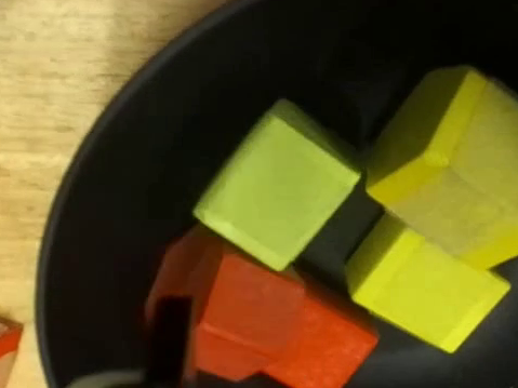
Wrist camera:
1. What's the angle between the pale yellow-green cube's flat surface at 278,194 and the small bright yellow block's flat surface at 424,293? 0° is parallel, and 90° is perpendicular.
2°
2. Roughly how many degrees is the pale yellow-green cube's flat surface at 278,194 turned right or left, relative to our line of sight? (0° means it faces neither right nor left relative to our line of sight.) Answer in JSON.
{"direction": "right", "degrees": 3}
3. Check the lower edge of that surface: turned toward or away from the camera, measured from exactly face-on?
away
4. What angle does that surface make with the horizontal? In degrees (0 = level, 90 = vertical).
3°
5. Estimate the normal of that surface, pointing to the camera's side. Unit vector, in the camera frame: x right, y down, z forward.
x=0.03, y=0.35, z=-0.94
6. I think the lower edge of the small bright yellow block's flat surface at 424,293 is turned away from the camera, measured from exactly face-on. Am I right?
yep
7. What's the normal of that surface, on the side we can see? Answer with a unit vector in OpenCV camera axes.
x=0.02, y=0.38, z=-0.93
